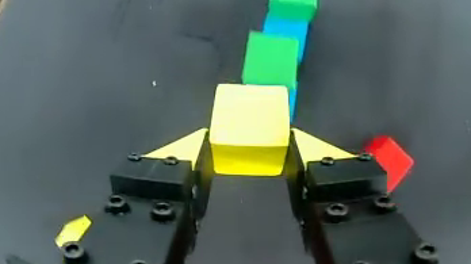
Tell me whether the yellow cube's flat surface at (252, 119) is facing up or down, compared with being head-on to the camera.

up

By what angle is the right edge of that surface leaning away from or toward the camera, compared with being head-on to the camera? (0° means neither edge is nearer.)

3 degrees away from the camera

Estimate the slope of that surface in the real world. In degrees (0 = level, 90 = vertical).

34 degrees

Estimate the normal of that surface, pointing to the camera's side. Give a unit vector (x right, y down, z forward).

[-0.01, -0.54, -0.84]

